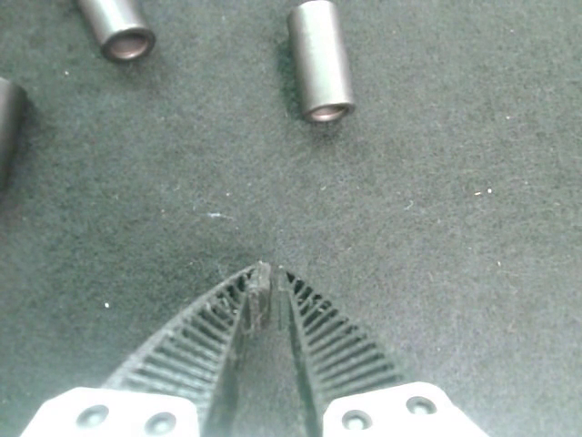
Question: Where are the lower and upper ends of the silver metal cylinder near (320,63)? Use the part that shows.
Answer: (331,120) and (309,0)

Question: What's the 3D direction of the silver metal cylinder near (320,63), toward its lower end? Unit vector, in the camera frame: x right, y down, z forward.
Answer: [0.17, 0.98, -0.06]

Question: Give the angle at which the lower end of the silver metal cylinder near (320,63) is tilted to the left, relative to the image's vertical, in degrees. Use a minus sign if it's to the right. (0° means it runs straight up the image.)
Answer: -10

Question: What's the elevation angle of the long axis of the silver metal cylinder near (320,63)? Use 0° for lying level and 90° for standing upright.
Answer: 2 degrees

